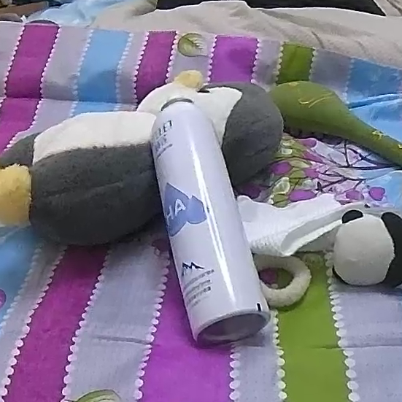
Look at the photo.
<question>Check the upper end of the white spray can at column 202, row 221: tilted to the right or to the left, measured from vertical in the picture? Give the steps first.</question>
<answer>Ends: upper column 173, row 102; lower column 236, row 340
Result: to the left</answer>
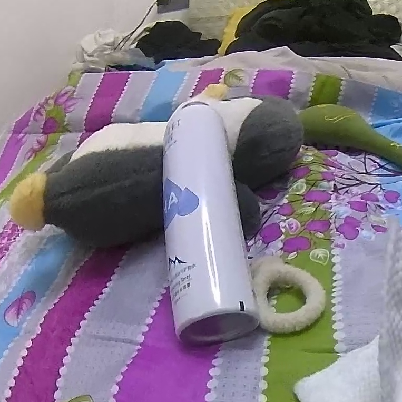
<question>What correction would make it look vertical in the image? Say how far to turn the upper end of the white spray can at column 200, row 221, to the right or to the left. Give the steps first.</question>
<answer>Ends: upper column 191, row 100; lower column 221, row 341
Result: turn it 7° to the right</answer>
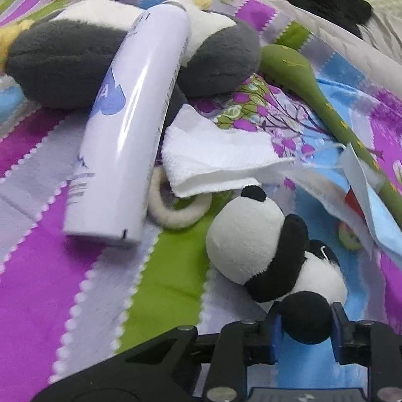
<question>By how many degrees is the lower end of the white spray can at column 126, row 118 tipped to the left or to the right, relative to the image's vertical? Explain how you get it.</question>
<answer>Ends: lower column 101, row 243; upper column 176, row 2
Result: 17° to the left</answer>
